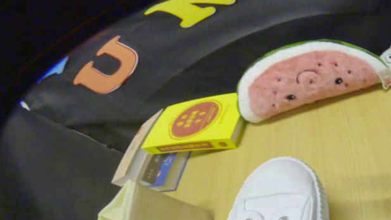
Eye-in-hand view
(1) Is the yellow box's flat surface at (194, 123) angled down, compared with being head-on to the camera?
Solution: no
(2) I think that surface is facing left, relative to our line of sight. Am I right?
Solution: yes
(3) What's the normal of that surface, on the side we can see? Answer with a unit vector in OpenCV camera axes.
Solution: (-0.50, -0.69, -0.53)
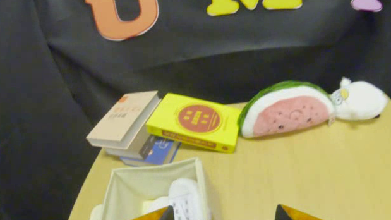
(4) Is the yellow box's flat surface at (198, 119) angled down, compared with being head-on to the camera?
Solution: no
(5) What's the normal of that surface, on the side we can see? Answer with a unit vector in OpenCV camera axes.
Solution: (0.04, -0.72, -0.69)
